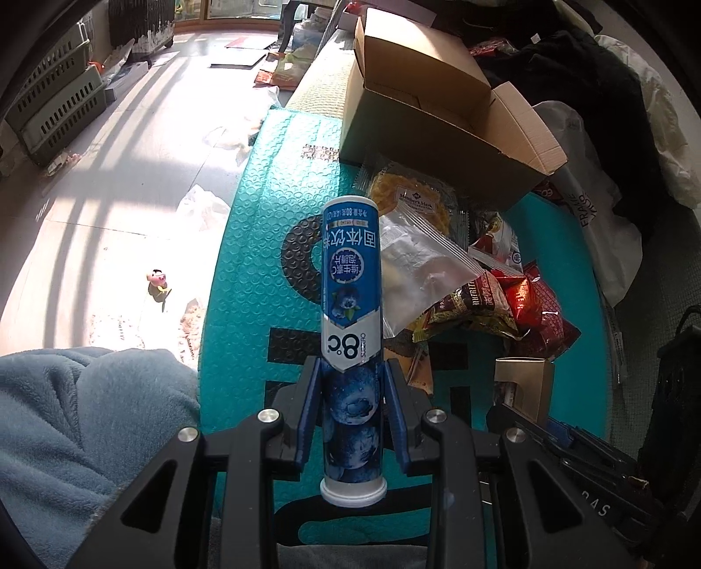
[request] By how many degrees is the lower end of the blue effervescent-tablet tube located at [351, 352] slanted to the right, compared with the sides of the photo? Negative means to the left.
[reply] 1
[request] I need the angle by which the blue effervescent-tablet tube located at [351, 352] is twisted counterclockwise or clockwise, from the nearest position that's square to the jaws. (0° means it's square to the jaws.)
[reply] counterclockwise by 1°
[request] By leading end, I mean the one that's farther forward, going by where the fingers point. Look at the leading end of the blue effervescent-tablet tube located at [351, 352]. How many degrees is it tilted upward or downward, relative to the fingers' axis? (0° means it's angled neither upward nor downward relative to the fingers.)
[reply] upward by 66°
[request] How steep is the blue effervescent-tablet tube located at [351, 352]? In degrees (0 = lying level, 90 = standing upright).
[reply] 9°
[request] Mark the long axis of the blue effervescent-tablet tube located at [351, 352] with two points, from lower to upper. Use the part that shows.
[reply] [353, 507] and [349, 195]
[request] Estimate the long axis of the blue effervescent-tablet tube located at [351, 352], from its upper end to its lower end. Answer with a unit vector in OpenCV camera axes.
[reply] [0.01, 0.98, -0.19]
